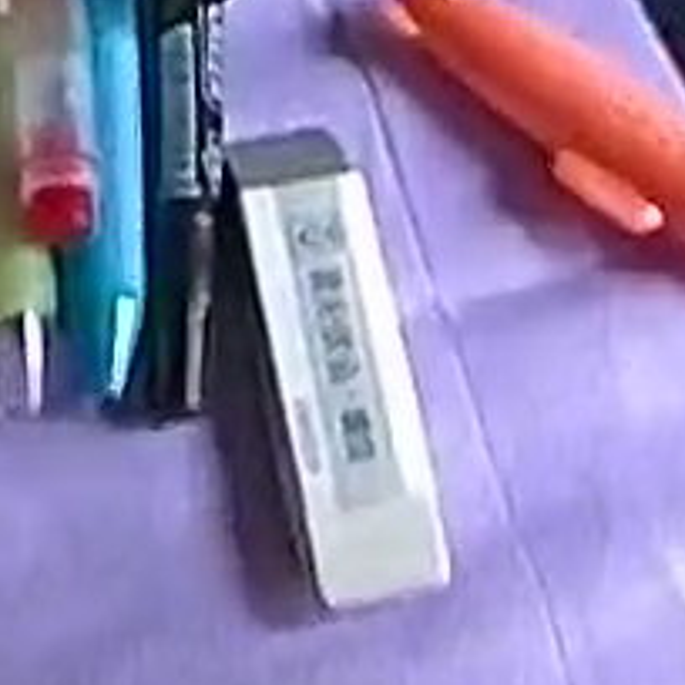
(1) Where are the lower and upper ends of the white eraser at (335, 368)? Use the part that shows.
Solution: (387, 601) and (281, 132)
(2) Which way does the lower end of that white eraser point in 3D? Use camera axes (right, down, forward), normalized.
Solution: (0.24, 0.94, -0.25)
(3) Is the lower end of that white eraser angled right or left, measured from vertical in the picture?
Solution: Right
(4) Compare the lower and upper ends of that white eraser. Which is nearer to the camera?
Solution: The lower end
